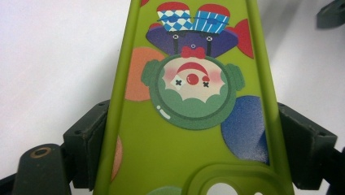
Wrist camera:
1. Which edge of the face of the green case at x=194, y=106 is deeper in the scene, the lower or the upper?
upper
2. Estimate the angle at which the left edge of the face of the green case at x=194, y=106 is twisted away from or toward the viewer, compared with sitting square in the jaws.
1° toward
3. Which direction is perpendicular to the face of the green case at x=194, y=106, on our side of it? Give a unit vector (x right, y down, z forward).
(0.01, -0.38, -0.92)
